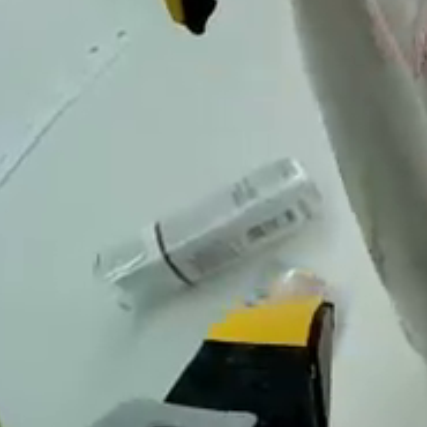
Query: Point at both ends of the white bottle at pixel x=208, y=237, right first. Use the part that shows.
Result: x=314, y=183 and x=103, y=289
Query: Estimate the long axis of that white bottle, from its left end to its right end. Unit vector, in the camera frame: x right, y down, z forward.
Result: (0.88, -0.45, -0.17)
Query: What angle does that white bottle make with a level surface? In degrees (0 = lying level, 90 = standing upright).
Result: 2 degrees
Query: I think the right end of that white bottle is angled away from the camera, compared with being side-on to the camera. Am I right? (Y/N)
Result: N
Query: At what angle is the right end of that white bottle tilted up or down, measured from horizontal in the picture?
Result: Up by 27 degrees
